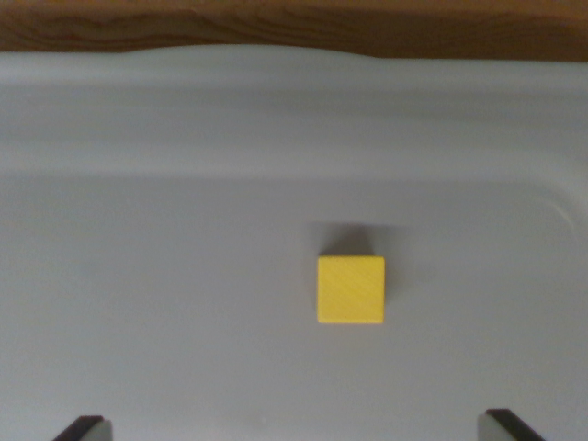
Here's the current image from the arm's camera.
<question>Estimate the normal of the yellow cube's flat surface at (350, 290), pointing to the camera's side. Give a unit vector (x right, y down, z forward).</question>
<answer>[0.01, -0.03, -1.00]</answer>
